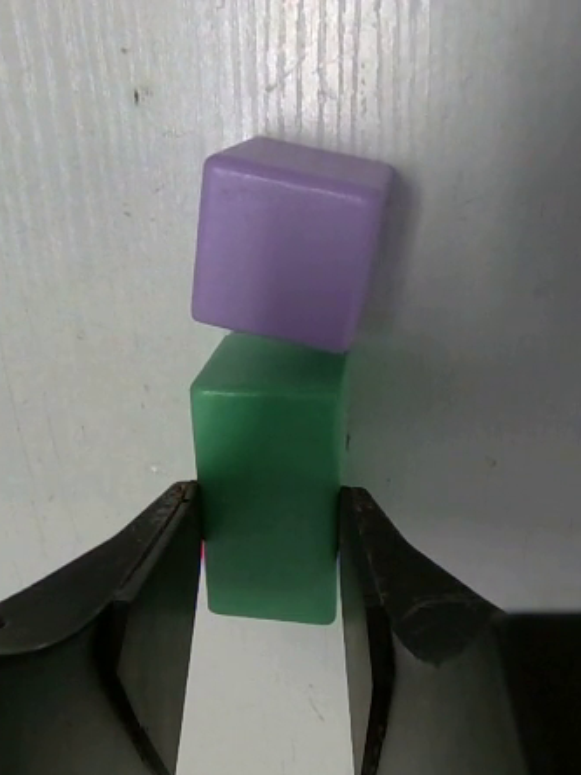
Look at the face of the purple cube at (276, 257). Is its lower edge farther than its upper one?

Yes

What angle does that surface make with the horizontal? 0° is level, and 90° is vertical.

1 degree

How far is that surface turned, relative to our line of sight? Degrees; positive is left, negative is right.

14

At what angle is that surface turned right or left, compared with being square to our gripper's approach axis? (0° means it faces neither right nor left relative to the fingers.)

12 degrees left

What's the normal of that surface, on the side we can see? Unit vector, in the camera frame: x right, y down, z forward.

(-0.21, 0.41, -0.89)

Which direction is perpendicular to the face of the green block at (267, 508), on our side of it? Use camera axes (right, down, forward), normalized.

(-0.11, 0.39, -0.91)

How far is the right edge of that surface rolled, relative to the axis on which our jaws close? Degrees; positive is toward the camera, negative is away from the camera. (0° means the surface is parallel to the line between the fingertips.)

6

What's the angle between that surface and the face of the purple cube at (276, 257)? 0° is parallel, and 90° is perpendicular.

6 degrees

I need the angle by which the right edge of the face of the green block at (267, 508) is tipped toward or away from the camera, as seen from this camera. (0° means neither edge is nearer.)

10 degrees toward

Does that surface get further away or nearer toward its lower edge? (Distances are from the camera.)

Further away

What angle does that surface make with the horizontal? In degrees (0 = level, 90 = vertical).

6 degrees

